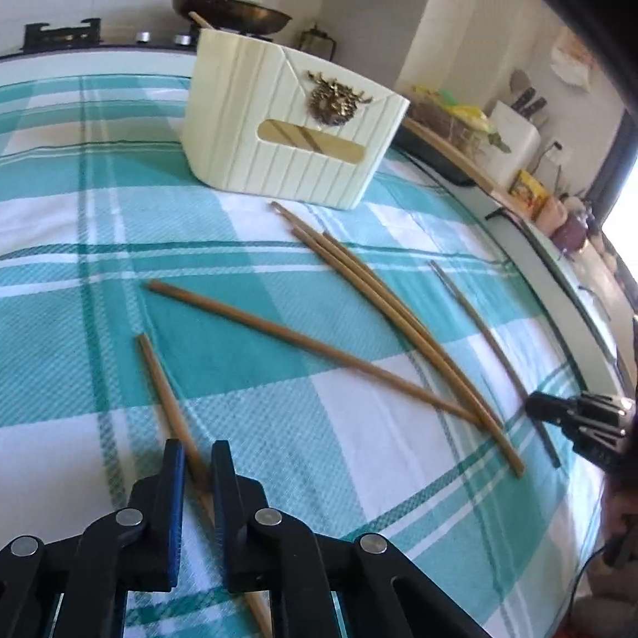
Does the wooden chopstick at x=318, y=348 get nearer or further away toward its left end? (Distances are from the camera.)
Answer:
Nearer
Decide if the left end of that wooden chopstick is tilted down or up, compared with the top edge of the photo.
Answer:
Up
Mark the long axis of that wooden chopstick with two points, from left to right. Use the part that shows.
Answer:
x=146, y=282 and x=482, y=424
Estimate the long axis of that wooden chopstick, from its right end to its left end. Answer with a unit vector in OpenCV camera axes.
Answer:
(-0.89, -0.37, -0.26)
